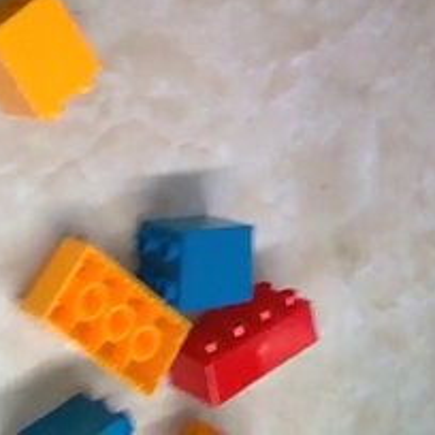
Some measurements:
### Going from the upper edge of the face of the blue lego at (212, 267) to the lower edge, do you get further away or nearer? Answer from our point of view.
further away

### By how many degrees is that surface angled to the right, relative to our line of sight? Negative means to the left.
39

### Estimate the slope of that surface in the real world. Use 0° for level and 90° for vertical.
1°

